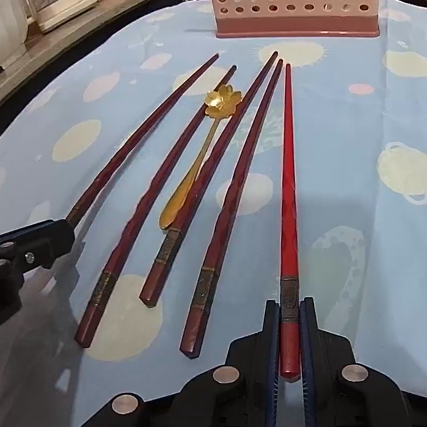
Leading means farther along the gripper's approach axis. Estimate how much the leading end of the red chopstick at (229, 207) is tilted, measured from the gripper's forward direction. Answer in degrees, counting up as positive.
41
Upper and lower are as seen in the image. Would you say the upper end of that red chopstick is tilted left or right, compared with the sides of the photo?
right
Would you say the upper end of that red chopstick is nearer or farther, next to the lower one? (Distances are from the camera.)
farther
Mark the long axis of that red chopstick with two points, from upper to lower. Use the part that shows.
(281, 59) and (188, 357)
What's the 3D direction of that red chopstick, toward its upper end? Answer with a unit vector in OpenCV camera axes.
x=0.27, y=-0.79, z=0.55
